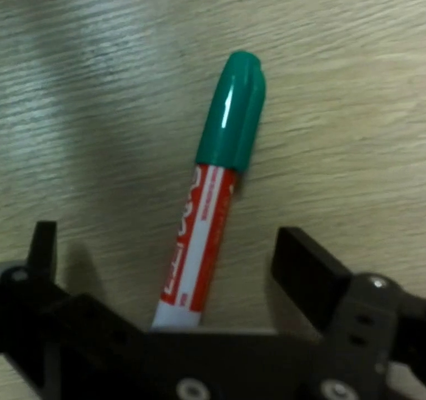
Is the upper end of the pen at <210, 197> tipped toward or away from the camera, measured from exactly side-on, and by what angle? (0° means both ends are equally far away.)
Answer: Away from the camera by 4°
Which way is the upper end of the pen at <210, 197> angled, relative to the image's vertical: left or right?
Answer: Right
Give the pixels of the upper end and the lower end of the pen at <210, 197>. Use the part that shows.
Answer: <247, 52> and <175, 335>
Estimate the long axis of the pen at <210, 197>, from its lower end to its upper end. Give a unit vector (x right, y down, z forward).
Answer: [0.24, -0.97, 0.06]
